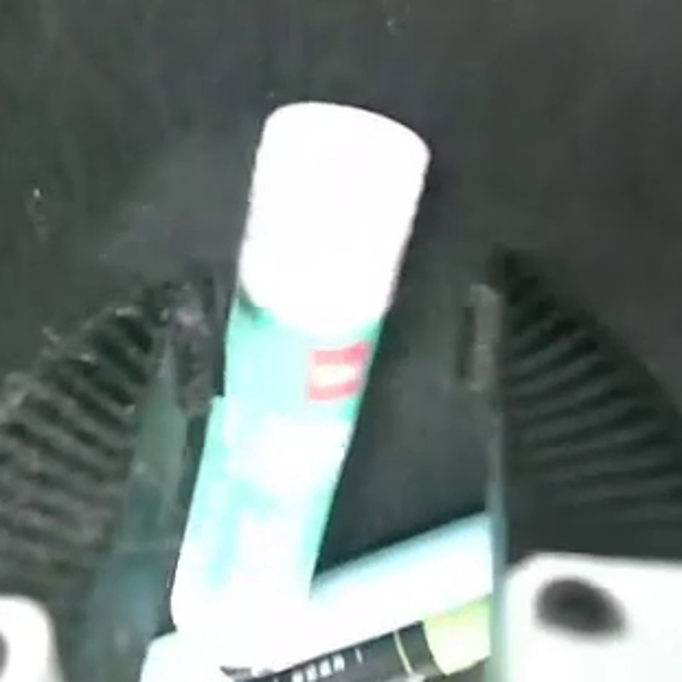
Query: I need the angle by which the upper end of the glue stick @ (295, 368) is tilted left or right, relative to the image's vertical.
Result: 14° right
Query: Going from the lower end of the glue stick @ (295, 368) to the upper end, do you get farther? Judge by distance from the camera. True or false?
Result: False
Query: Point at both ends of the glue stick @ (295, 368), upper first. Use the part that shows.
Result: (359, 109) and (223, 662)
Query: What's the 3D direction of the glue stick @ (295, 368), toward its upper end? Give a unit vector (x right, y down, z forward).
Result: (0.22, -0.82, -0.52)
